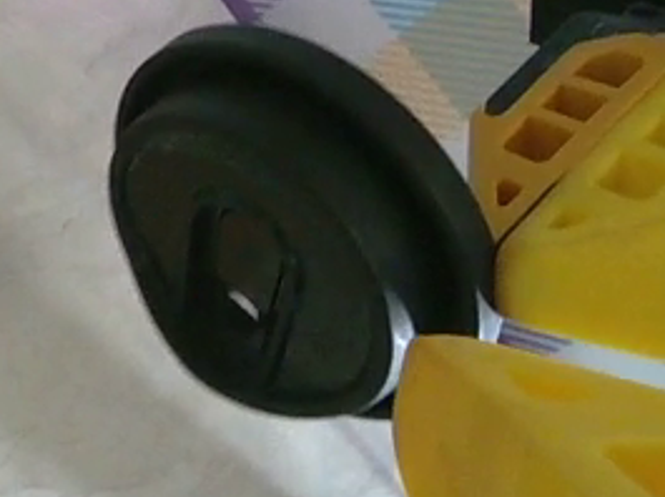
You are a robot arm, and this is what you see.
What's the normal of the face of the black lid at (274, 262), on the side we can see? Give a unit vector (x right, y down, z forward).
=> (-0.53, 0.50, -0.69)
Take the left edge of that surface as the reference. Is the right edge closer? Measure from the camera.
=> yes
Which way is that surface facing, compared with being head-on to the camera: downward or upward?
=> down
